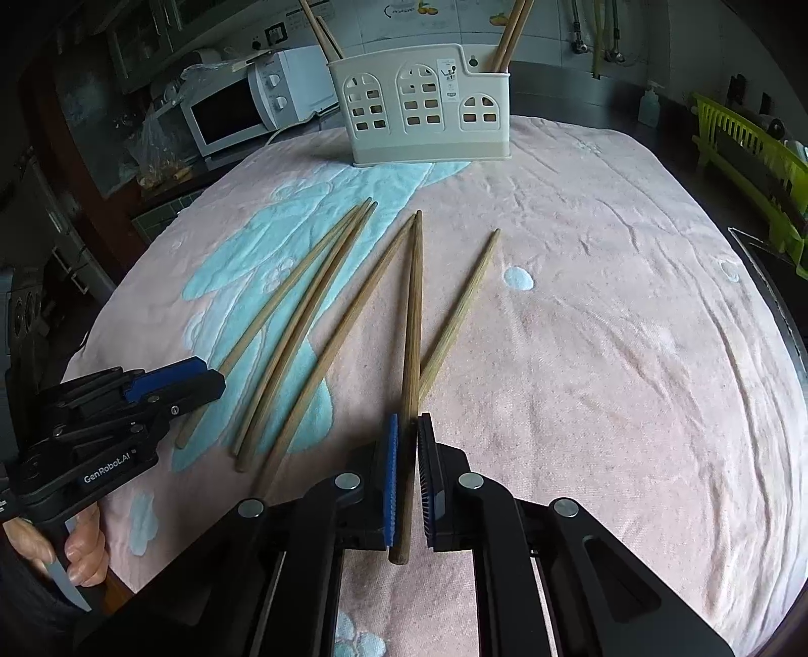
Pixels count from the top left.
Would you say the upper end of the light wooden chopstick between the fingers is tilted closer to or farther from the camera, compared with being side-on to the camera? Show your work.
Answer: Ends: upper [418, 210]; lower [400, 564]
Axis, lower to upper (right, down, forward): [0.05, -0.75, 0.66]
Result: Farther
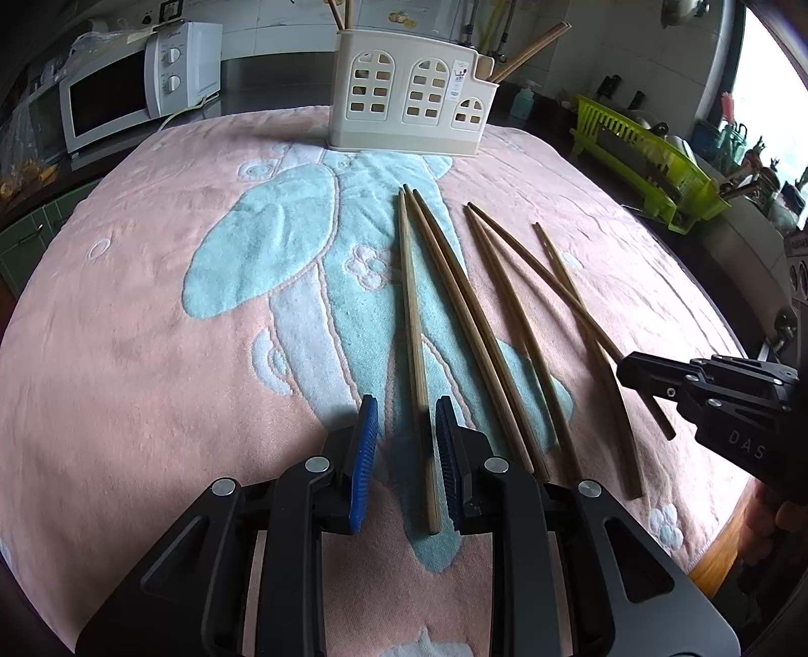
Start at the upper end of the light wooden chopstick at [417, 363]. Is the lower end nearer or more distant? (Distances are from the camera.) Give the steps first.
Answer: Ends: lower [434, 534]; upper [398, 190]
Axis, upper to lower (right, down, forward): [0.06, 0.80, -0.60]
Result: Nearer
